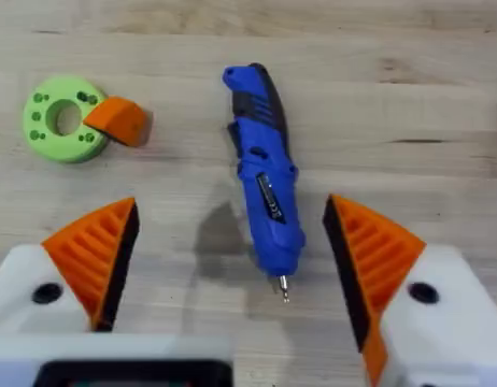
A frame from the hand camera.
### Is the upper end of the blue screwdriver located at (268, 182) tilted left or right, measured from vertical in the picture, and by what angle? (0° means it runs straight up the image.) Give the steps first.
Ends: upper (251, 62); lower (285, 302)
Result: left by 8°

